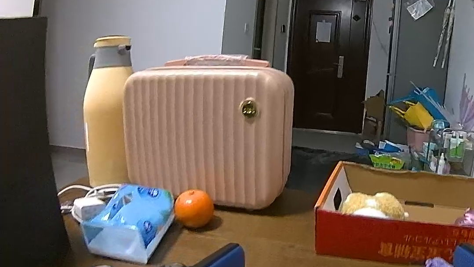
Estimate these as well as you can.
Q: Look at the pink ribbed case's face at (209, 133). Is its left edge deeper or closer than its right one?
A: deeper
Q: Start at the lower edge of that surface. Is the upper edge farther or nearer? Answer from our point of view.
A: nearer
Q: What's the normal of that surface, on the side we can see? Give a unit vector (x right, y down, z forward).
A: x=-0.33, y=0.19, z=-0.92
